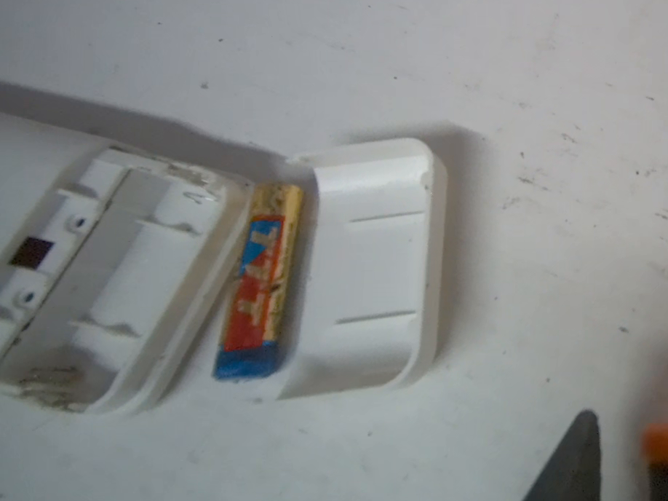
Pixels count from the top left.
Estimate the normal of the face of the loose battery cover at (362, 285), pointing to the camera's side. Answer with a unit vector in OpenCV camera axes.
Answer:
[-0.61, -0.21, -0.76]
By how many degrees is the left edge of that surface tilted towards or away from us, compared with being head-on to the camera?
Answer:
Away by 36°
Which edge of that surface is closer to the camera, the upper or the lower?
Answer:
Lower
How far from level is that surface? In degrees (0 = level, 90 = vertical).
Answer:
4°
